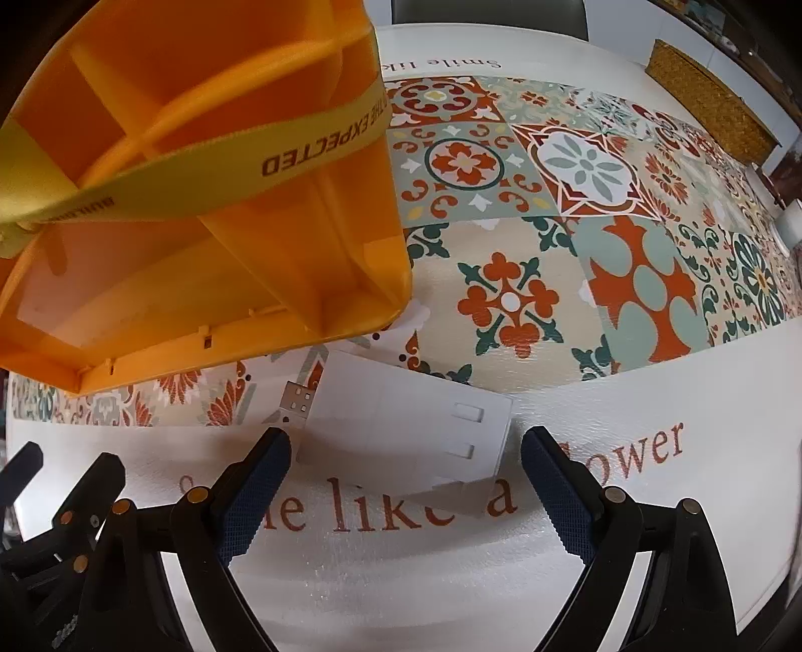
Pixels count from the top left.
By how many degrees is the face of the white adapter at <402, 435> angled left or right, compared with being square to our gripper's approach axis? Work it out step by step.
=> Normal (right, down, forward): x=-0.09, y=-0.31, z=-0.95
Fingers: x=0.01, y=-0.19, z=0.98
Result: left by 5°
